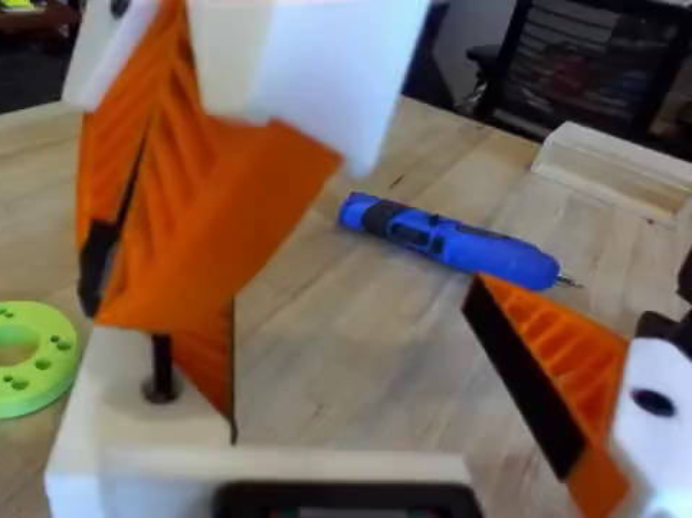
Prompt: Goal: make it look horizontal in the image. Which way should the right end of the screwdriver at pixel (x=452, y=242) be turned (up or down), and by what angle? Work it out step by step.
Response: Ends: right (x=582, y=286); left (x=341, y=205)
Result: Turn it 19° up.

